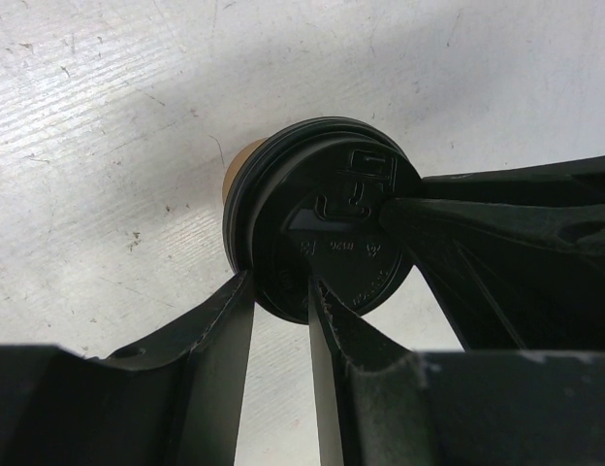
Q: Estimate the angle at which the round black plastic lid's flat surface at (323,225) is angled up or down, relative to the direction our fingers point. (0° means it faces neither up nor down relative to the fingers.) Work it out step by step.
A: Normal (right, down, forward): (0.32, 0.32, -0.89)
Fingers: (0.00, -0.77, 0.64)
Result: up by 31 degrees
